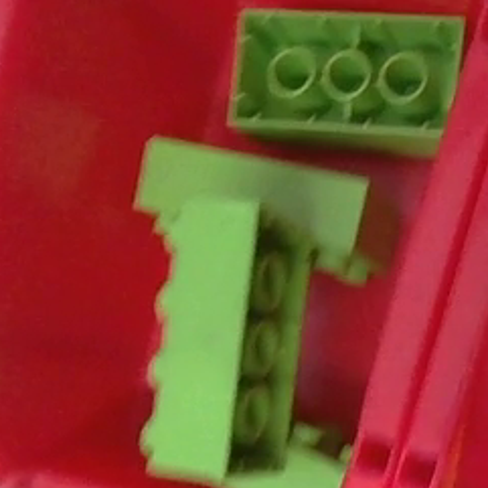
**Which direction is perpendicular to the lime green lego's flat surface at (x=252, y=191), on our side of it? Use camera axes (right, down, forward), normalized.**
(-0.46, -0.18, -0.87)

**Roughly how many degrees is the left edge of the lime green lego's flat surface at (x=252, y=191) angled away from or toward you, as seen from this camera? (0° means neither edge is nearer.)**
away from me by 27°

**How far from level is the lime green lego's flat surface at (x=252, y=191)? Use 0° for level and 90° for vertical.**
1°

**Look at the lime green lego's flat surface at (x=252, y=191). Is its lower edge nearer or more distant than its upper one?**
nearer

